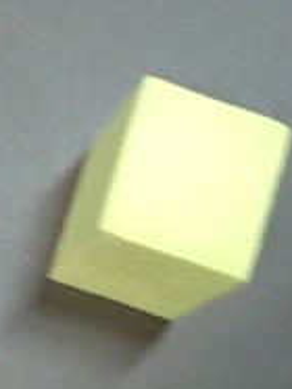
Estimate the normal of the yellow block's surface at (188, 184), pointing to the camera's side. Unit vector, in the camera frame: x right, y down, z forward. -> [0.38, -0.38, -0.84]
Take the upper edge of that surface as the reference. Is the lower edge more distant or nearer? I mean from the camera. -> nearer
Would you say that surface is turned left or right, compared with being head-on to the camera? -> right
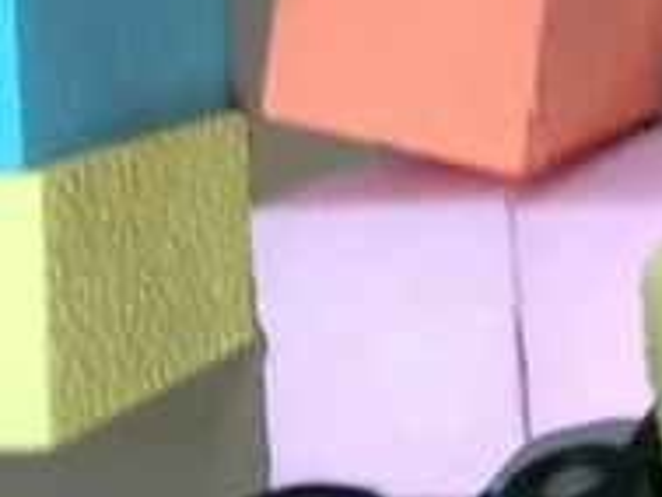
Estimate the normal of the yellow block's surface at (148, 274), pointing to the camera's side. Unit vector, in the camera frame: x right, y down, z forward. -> [0.79, 0.07, -0.61]
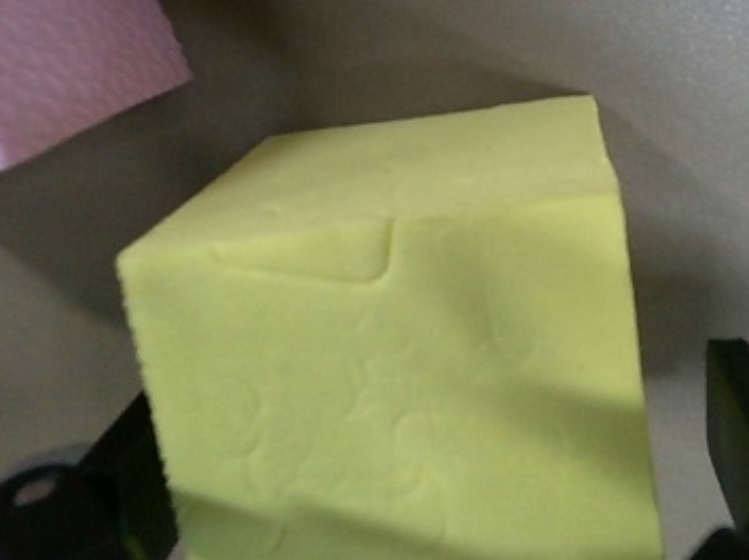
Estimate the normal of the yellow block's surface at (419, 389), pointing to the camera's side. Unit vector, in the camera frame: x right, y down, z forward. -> [-0.19, 0.40, -0.90]
